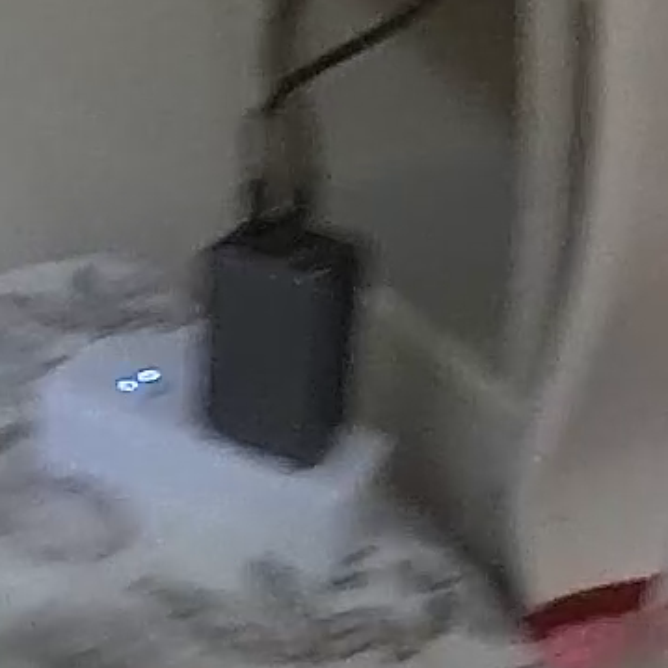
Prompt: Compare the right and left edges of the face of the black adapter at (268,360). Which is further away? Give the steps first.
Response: Normal (right, down, forward): [-0.28, 0.40, -0.87]
Result: The left edge.

